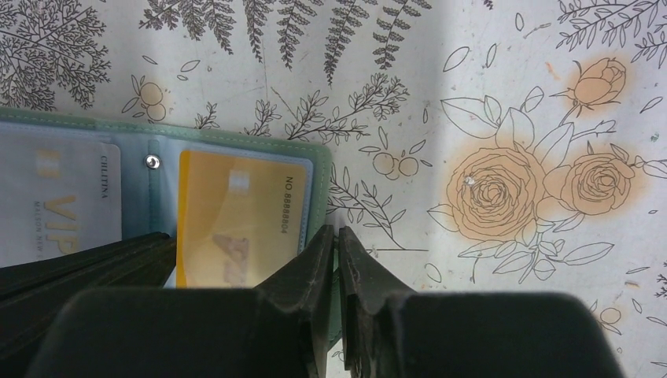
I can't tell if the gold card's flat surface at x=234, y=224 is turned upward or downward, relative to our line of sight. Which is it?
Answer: Downward
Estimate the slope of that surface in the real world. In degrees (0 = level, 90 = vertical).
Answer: 4°
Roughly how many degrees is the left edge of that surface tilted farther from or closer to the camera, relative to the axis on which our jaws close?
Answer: 1° farther from the camera
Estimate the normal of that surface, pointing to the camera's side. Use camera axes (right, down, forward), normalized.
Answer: [-0.04, 0.16, -0.99]
